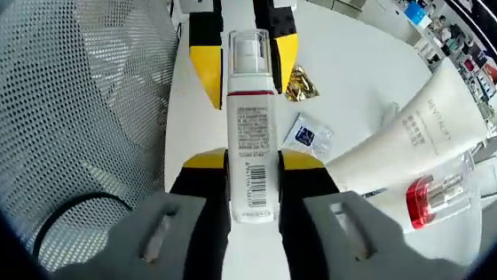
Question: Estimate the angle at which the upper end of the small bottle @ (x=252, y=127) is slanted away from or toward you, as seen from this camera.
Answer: 4° toward me

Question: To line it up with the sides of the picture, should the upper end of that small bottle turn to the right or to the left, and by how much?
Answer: turn it 1° to the right

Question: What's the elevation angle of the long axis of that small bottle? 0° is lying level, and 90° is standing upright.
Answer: 27°

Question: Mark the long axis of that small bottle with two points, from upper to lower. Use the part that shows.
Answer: (x=250, y=29) and (x=254, y=222)

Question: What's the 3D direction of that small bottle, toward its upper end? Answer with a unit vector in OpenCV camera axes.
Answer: (-0.02, -0.99, -0.13)

